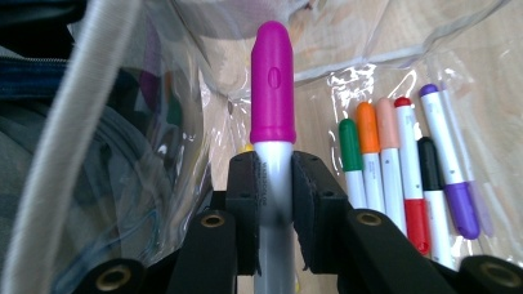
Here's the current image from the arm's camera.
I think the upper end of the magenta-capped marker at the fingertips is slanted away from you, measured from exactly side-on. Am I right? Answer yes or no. yes
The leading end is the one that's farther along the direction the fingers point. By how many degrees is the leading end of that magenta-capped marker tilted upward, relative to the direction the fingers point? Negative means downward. 67
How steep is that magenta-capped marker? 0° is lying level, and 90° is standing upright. 2°
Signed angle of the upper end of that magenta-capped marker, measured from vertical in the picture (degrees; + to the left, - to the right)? -2
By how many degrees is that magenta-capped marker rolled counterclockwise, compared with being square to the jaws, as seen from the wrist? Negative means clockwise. -2
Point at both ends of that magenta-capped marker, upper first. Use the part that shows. x=275, y=21 and x=272, y=142
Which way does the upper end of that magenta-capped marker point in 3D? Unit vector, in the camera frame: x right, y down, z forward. [0.03, -0.99, 0.12]
